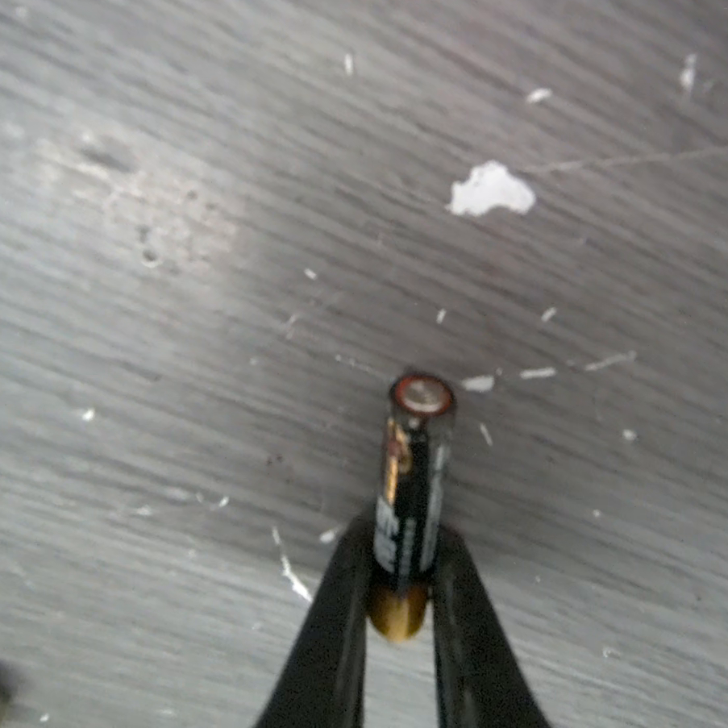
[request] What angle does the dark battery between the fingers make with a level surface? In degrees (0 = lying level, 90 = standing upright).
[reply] 4°
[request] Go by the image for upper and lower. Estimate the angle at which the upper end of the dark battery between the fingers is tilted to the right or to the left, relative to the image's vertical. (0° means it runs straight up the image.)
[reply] to the right by 6°
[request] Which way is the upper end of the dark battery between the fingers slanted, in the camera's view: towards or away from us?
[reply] towards us
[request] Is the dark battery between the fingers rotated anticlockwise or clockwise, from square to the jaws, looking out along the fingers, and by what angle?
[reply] clockwise by 5°
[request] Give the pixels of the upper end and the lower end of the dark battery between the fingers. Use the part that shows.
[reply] (x=423, y=373) and (x=395, y=640)
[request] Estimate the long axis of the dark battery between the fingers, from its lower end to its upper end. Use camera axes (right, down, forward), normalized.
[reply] [0.05, -0.87, -0.50]
